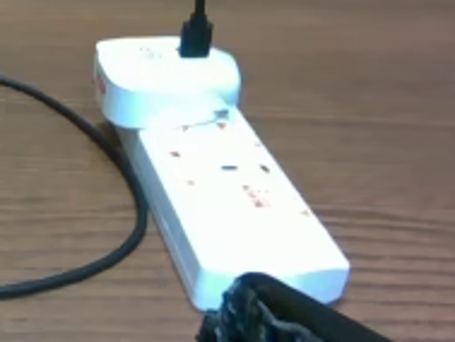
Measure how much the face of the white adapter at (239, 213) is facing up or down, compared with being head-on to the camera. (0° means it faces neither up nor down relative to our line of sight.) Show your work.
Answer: Normal (right, down, forward): [0.19, -0.79, -0.58]
Result: 51 deg up
